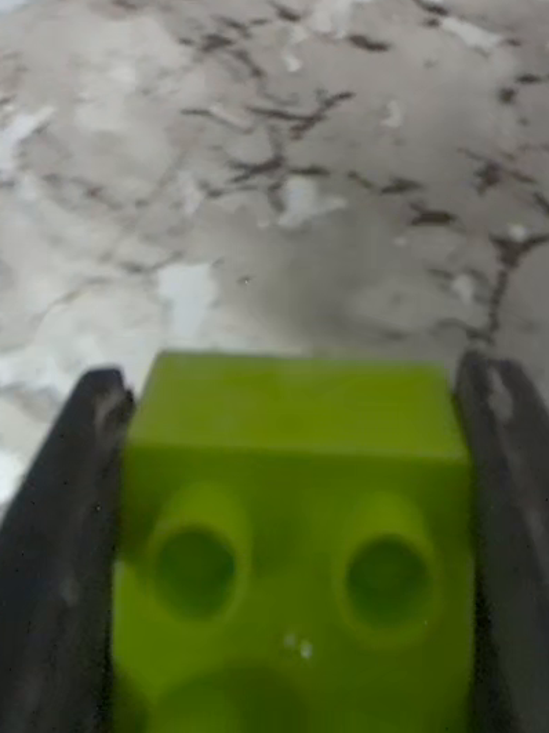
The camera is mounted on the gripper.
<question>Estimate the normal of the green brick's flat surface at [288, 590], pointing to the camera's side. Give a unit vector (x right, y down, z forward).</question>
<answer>x=0.01, y=0.23, z=-0.97</answer>
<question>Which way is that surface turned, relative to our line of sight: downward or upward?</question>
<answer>down</answer>
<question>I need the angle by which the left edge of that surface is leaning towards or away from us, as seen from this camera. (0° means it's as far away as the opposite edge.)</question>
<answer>2 degrees towards</answer>
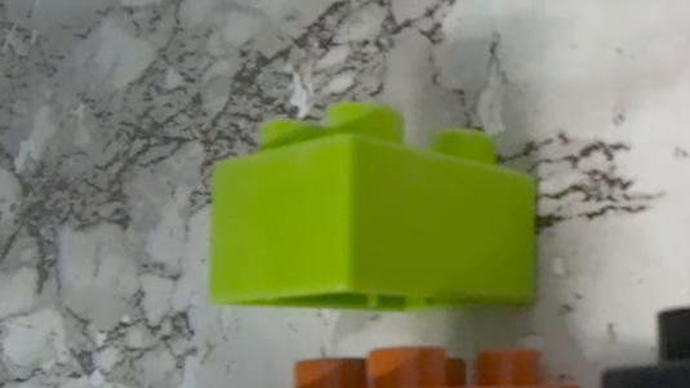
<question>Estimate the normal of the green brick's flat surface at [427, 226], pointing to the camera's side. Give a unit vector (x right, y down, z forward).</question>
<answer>x=0.50, y=-0.10, z=-0.86</answer>
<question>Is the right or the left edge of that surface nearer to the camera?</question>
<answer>left</answer>
